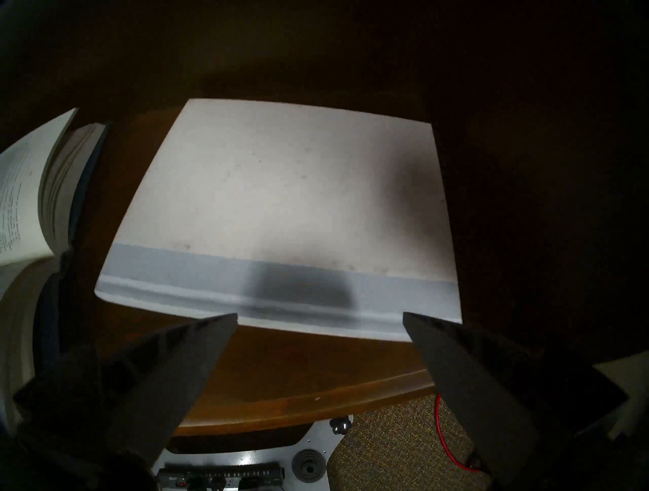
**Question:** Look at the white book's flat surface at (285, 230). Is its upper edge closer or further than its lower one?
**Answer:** Further.

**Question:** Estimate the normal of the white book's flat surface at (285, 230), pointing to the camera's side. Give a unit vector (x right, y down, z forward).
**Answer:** x=0.08, y=-0.42, z=-0.90

